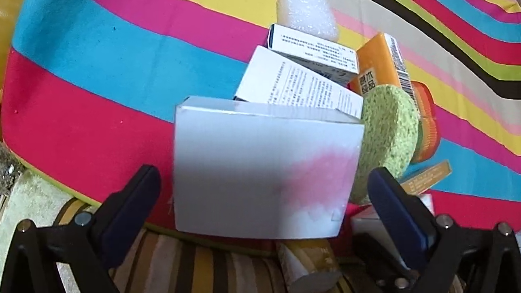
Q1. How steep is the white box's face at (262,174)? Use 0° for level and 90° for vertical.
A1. 32°

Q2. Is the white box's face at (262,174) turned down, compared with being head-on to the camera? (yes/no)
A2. Yes

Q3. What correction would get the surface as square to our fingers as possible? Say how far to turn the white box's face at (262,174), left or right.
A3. Turn it left by 6°

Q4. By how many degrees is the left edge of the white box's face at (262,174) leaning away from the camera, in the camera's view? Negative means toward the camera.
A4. -7

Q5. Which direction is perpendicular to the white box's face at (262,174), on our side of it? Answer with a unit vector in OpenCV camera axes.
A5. x=0.11, y=0.29, z=-0.95

